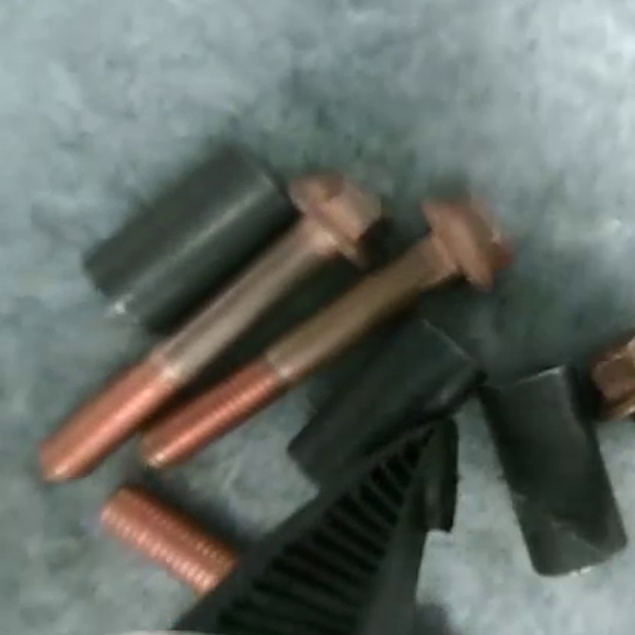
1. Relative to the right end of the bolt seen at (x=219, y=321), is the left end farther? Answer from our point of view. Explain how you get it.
Ends: left (x=44, y=478); right (x=367, y=189)
Axis, right to left (right, down, forward): x=-0.71, y=0.65, z=0.29
Result: Yes
